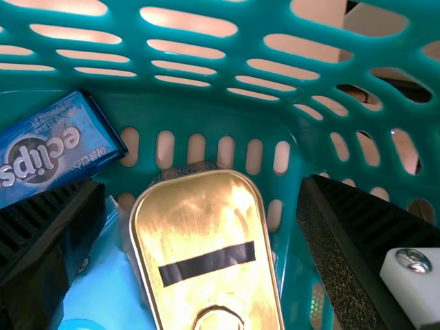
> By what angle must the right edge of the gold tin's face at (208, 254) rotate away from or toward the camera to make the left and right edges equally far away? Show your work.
Normal (right, down, forward): [0.19, 0.06, -0.98]
Result: Turn it 10 deg toward the camera
